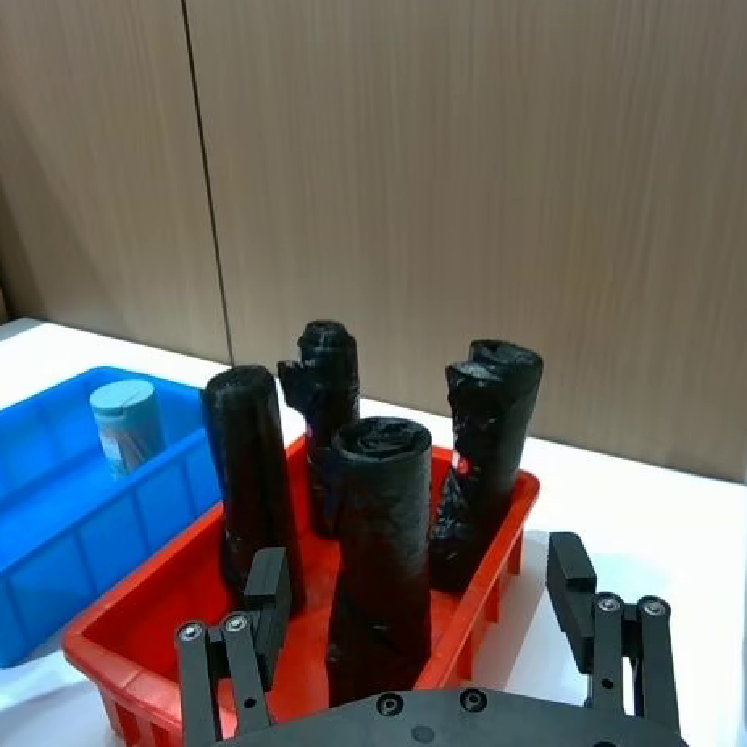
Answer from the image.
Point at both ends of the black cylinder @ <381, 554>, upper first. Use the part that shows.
<387, 418> and <374, 706>

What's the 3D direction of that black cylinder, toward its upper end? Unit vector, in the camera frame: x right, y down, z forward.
x=0.03, y=-0.93, z=-0.38

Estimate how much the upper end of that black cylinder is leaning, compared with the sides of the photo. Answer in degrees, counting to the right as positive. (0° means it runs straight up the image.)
3

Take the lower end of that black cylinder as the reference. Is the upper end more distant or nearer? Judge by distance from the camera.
Nearer

